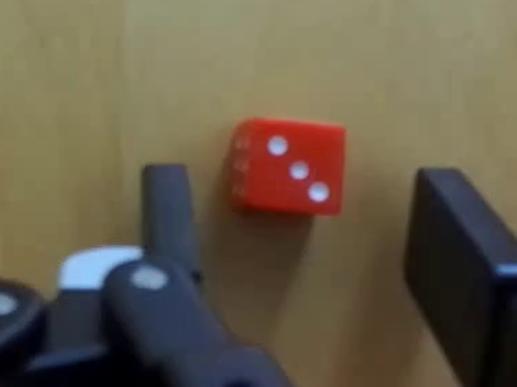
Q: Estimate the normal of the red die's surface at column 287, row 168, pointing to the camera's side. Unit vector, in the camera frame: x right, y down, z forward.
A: x=0.16, y=-0.08, z=-0.98
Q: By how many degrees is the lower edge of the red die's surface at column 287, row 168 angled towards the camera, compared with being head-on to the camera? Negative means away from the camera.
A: 6
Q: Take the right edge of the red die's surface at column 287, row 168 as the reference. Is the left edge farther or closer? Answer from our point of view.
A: Closer.
